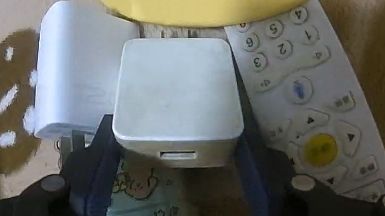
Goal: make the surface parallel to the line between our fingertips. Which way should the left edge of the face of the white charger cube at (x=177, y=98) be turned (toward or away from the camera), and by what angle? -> Turn it 2° toward the camera.
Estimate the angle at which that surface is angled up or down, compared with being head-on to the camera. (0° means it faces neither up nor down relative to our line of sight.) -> 35° up.
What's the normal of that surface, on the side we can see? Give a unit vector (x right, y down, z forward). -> [0.01, -0.55, -0.84]
